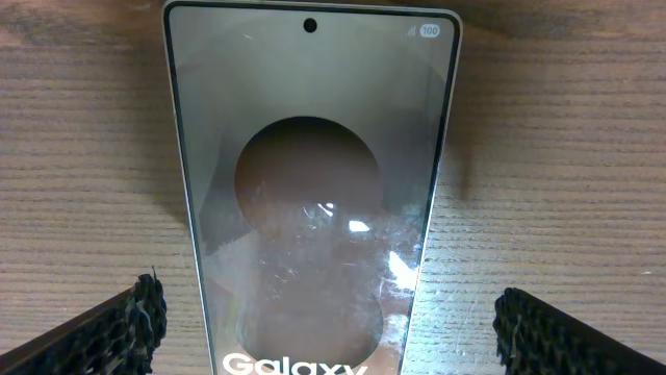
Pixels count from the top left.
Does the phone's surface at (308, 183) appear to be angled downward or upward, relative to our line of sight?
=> down
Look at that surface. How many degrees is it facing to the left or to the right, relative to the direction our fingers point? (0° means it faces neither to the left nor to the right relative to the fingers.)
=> left by 1°
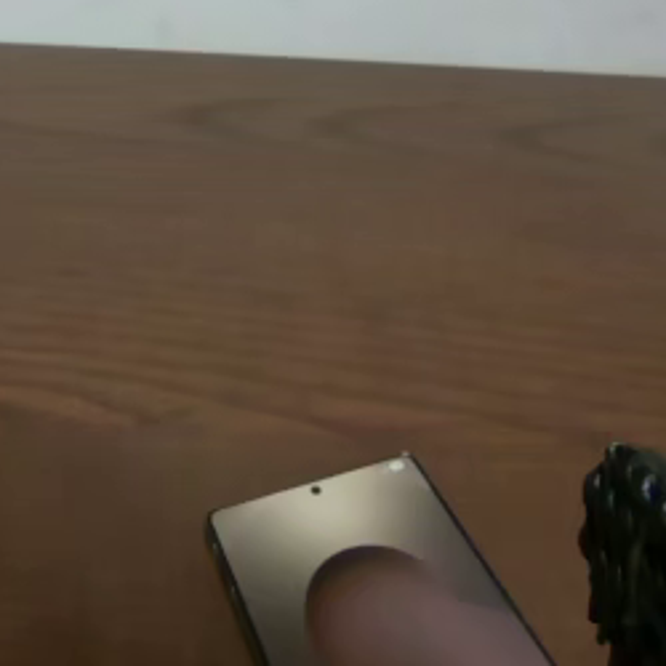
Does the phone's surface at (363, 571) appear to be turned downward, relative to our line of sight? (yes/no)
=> no
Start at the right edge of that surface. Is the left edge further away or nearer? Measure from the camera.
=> nearer
